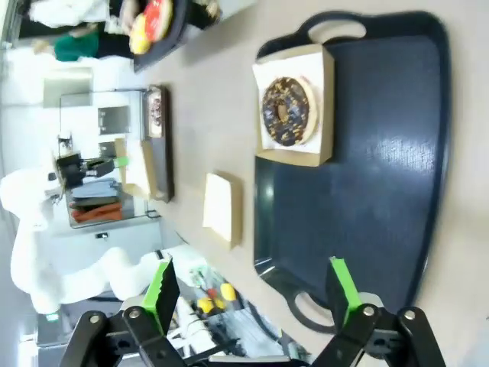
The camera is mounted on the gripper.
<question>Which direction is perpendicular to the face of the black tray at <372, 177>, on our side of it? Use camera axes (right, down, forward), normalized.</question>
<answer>x=-0.83, y=0.11, z=-0.54</answer>
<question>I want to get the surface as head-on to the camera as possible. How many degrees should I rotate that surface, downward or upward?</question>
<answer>turn it upward by 6 degrees</answer>
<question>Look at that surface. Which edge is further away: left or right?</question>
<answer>the left edge</answer>
